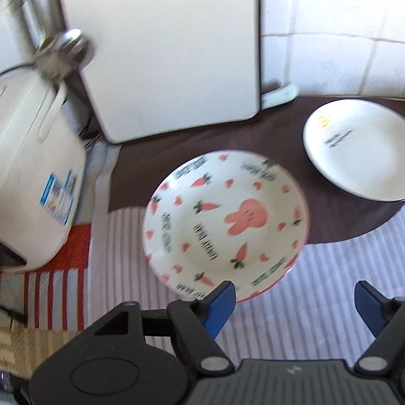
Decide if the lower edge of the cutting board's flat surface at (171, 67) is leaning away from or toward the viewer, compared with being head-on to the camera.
away from the viewer

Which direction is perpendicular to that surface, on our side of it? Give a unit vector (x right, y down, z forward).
(0.02, 0.79, -0.61)

